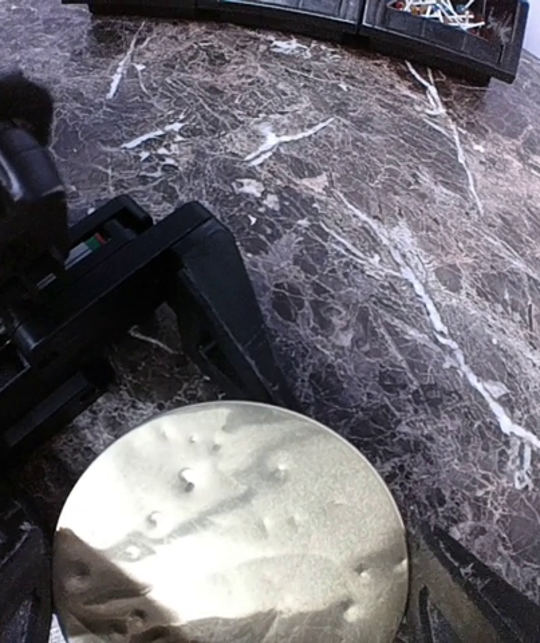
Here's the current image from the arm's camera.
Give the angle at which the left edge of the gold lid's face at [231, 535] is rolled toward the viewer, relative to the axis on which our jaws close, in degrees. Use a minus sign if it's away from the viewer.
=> -3
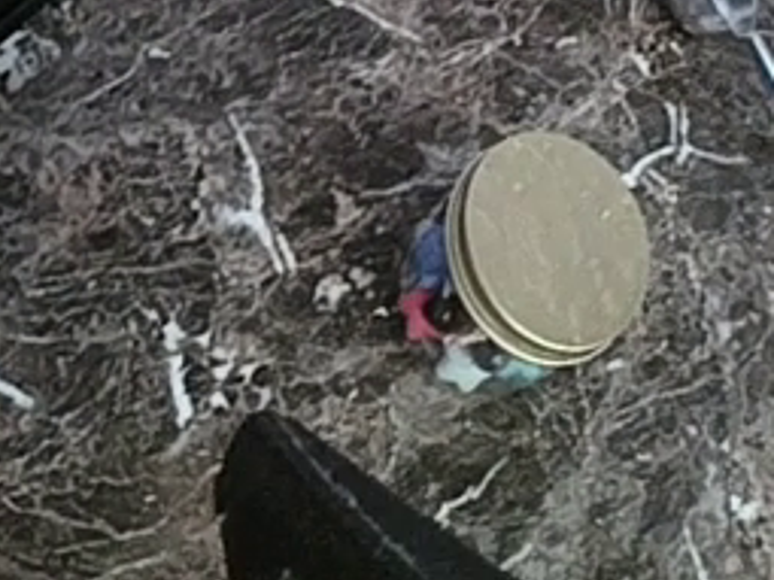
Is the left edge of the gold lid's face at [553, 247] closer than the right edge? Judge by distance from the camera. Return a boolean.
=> true
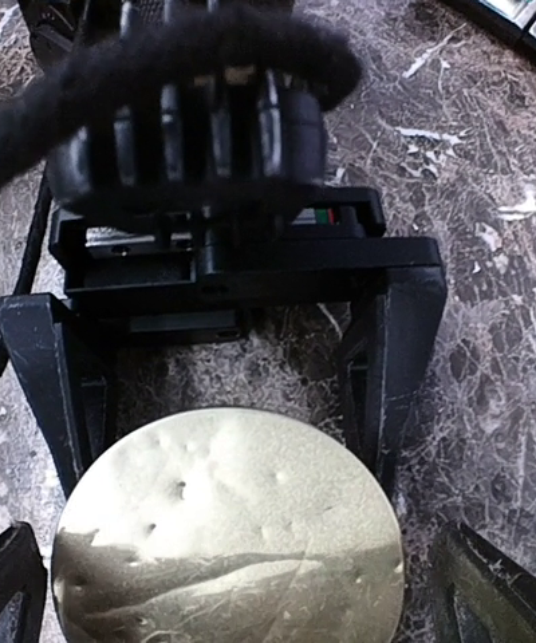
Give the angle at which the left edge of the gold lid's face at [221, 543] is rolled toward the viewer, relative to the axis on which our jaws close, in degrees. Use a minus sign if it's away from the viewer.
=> 2
